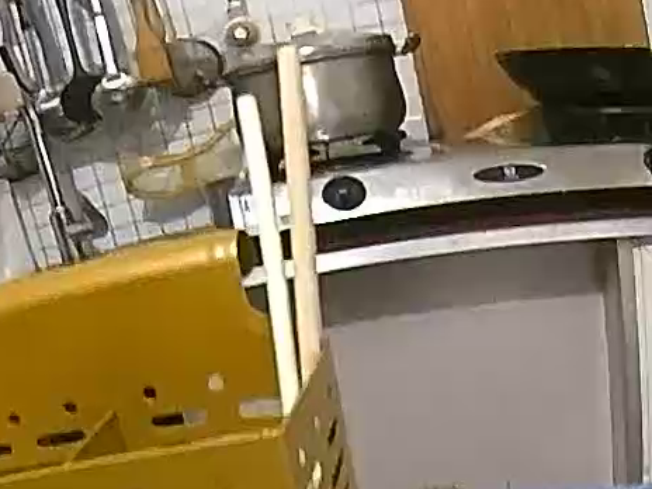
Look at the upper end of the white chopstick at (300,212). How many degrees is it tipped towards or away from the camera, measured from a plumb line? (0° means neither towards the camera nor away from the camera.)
13° away
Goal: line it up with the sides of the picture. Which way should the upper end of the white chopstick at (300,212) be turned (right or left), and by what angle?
turn it 4° right
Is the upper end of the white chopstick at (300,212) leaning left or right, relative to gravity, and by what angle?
8° right
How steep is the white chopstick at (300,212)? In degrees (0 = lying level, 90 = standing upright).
75°
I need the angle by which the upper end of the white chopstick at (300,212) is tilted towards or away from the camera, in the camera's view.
5° away
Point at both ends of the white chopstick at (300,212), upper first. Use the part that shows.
(288,44) and (312,383)
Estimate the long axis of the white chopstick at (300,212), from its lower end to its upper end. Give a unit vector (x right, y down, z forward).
[-0.06, -1.00, 0.04]
